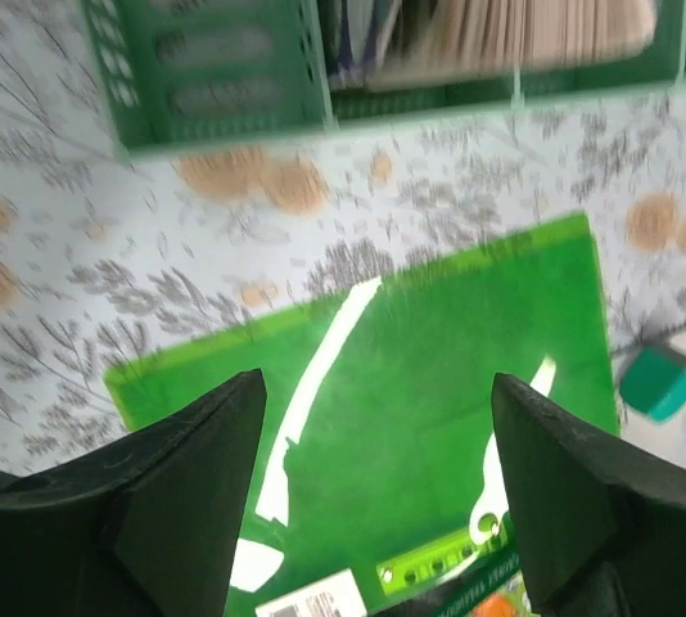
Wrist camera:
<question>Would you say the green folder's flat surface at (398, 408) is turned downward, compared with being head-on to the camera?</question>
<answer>Yes</answer>
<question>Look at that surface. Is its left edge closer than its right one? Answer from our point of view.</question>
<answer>Yes</answer>
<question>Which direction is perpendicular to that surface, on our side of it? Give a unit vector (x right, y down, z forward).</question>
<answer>x=0.15, y=0.28, z=-0.95</answer>
